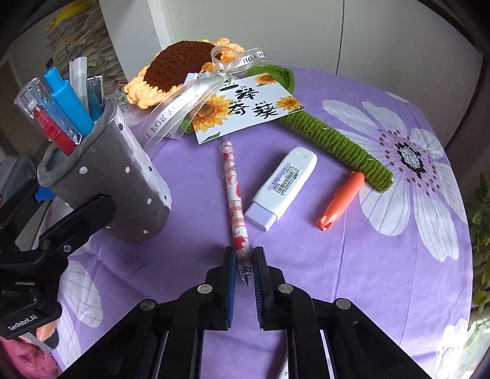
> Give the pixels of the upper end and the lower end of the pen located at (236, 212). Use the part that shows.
(225, 140) and (248, 285)
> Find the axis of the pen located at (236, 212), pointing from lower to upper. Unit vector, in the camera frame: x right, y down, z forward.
(-0.16, -0.82, 0.54)
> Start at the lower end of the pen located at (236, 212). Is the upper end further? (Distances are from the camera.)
yes
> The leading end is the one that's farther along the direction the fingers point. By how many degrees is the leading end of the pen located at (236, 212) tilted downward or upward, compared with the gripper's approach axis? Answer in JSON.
{"direction": "up", "degrees": 46}
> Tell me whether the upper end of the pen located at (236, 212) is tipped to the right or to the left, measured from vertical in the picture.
left
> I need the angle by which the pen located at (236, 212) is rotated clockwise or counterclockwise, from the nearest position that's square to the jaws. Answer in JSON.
{"direction": "CCW", "degrees": 12}
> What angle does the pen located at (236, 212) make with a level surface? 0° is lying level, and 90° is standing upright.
1°
